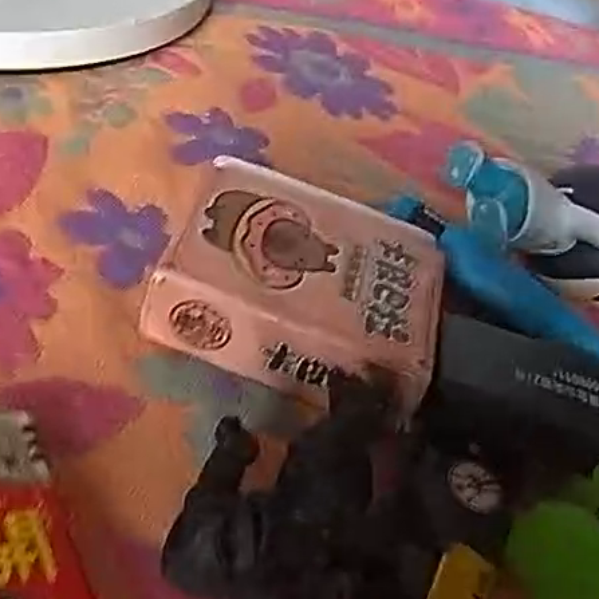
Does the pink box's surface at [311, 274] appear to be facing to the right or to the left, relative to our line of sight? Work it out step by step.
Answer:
Normal (right, down, forward): [0.29, -0.70, -0.66]
Result: right
